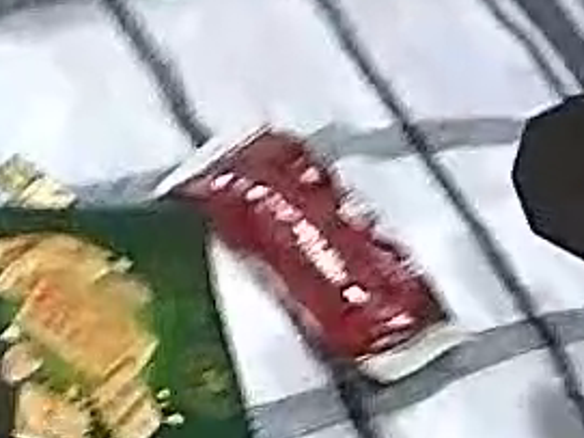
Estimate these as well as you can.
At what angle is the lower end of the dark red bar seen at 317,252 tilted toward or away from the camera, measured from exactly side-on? Toward by 8 degrees.
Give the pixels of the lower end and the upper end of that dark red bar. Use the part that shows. 420,369 and 212,136
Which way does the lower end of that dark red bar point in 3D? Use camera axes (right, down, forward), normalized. x=0.68, y=0.72, z=-0.16
